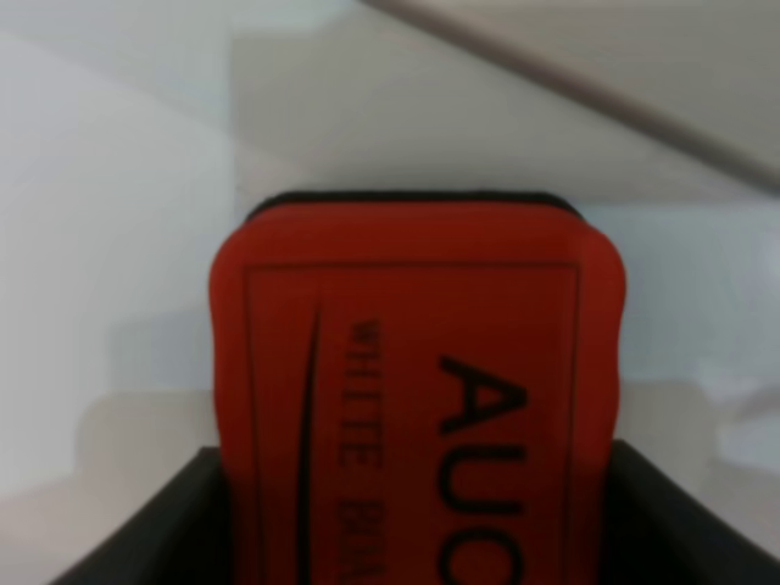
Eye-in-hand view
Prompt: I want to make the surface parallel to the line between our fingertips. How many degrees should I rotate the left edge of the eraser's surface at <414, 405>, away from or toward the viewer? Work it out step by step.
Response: Normal (right, down, forward): (-0.01, 0.23, -0.97)
Line between the fingertips: (1.00, 0.01, 0.03)
Result: Turn it 2 deg toward the viewer

